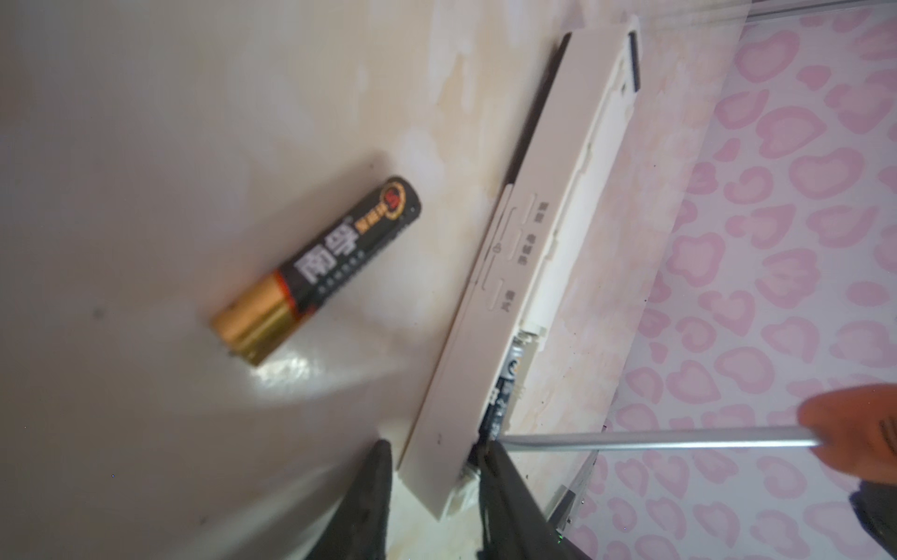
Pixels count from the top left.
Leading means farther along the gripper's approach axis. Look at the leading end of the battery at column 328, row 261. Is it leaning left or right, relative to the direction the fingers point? right
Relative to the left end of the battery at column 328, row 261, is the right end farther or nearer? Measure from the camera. farther
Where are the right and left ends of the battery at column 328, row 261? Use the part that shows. column 411, row 186 and column 230, row 350
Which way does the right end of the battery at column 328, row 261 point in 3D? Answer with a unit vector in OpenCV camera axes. [0.61, -0.67, 0.43]
